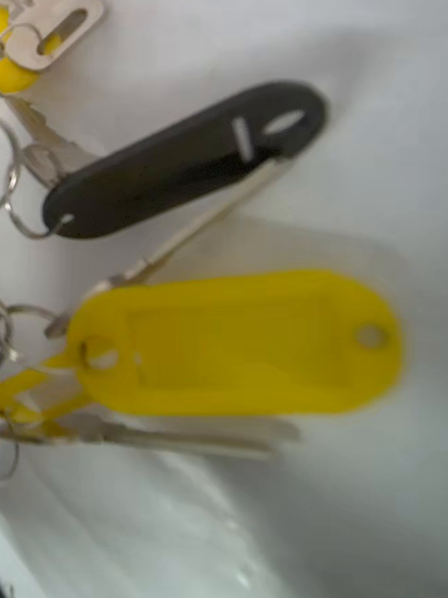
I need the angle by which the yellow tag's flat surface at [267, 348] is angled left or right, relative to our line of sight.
left by 1°

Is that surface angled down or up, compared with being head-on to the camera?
down

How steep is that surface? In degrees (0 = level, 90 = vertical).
20°

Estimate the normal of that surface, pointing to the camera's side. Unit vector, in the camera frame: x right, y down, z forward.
(-0.07, 0.19, -0.98)

